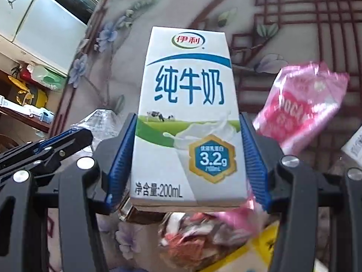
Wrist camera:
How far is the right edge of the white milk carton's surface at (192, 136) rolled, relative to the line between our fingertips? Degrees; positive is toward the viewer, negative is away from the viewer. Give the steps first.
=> Normal (right, down, forward): (0.04, -0.37, -0.93)
Line between the fingertips: (1.00, 0.01, -0.03)
Result: -4
